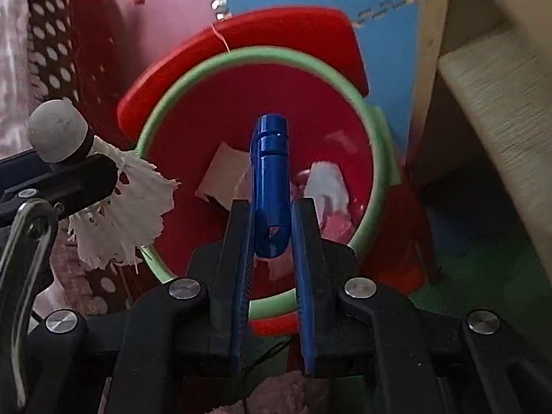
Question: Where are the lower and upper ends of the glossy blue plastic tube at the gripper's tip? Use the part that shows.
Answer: (271, 259) and (269, 114)

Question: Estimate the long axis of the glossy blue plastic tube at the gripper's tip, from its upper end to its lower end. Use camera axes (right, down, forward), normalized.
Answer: [0.02, 0.93, -0.36]

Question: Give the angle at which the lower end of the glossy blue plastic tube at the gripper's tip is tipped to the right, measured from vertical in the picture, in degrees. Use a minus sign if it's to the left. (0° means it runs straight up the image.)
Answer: 1

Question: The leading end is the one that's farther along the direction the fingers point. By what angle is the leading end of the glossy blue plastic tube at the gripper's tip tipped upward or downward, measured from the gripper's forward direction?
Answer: Upward by 39 degrees

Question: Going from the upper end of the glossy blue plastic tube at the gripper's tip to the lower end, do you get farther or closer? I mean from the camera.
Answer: Closer

